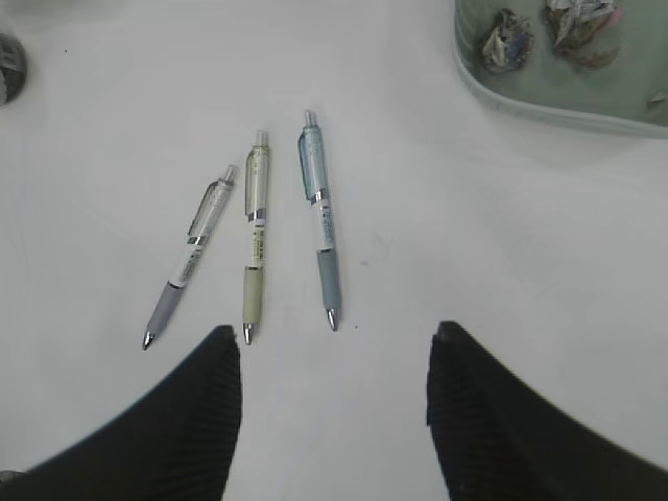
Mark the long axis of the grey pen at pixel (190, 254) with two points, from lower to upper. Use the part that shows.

(146, 350) and (231, 165)

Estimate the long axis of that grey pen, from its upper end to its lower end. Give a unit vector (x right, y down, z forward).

(-0.44, 0.88, 0.17)

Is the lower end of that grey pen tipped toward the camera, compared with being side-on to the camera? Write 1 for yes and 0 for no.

0

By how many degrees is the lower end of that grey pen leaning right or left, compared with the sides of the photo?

25 degrees left.

